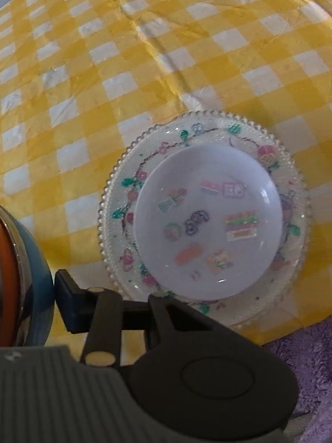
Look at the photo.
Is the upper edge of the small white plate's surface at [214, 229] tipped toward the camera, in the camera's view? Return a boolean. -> false
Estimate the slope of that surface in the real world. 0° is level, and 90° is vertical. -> 2°
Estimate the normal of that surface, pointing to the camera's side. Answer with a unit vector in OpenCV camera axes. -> x=-0.19, y=-0.27, z=-0.94
